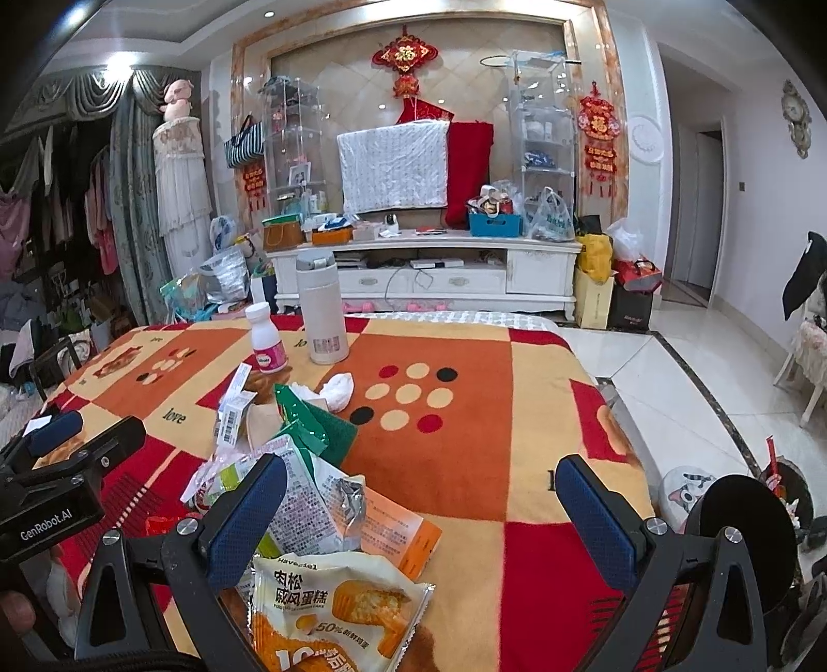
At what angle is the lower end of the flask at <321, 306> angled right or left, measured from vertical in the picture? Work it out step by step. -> Ends: lower <331, 364>; upper <313, 248>
Result: 8 degrees right
